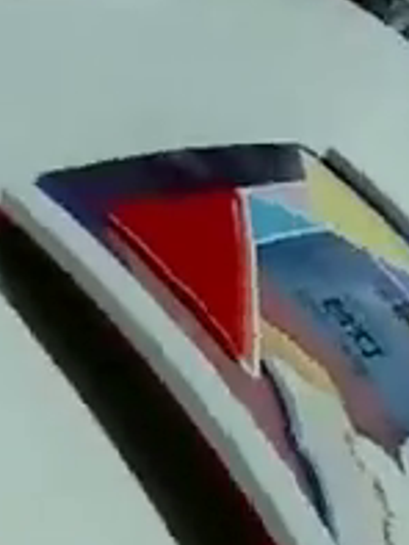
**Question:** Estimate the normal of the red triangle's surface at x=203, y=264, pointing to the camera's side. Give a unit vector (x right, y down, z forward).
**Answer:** (0.35, -0.71, -0.61)

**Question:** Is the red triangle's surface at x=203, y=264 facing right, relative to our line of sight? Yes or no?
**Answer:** Yes

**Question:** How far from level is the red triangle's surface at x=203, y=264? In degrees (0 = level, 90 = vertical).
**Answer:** 2 degrees

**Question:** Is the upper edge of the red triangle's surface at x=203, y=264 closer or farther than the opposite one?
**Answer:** Farther

